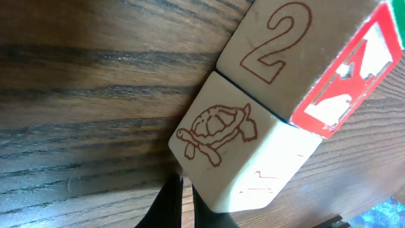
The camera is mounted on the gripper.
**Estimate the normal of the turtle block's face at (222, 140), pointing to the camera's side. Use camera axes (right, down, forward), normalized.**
x=-0.62, y=-0.15, z=-0.77

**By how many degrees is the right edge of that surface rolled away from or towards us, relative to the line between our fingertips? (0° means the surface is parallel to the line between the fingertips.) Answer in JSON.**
{"direction": "towards", "degrees": 43}

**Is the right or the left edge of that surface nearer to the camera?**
The right edge.

